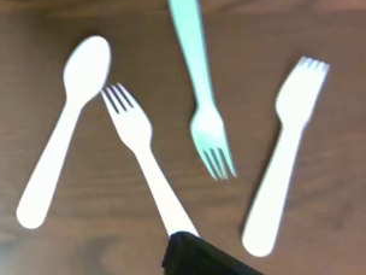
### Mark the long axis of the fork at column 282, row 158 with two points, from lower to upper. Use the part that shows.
column 255, row 255 and column 309, row 58

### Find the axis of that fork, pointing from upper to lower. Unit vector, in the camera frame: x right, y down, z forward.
[-0.26, 0.95, -0.15]

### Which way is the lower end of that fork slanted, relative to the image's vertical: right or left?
Left.

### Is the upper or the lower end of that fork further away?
The upper end.

